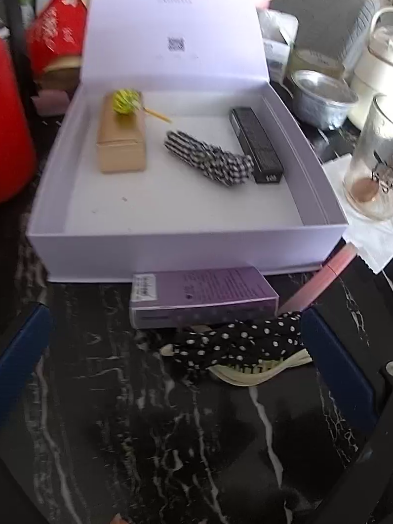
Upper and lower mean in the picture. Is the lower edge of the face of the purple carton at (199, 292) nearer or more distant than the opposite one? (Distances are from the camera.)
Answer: nearer
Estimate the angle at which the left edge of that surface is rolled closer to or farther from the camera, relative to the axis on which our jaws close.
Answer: farther by 2°
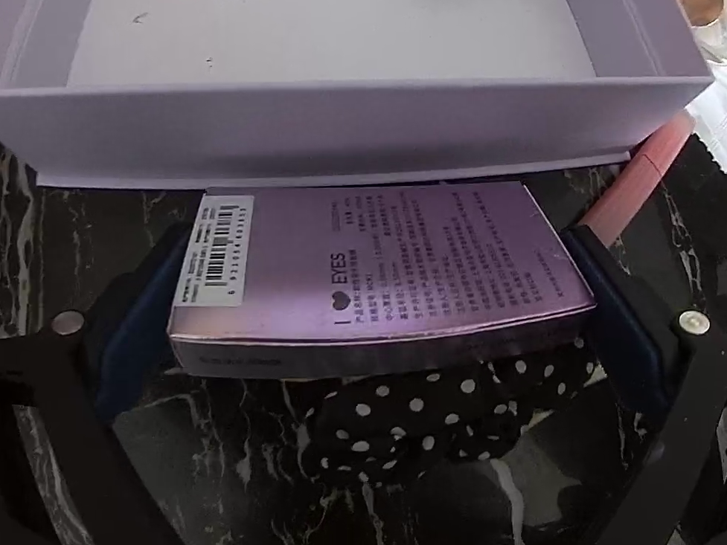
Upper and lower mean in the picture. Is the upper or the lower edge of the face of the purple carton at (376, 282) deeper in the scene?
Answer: upper
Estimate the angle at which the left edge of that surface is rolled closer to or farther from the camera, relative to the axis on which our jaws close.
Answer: closer by 2°
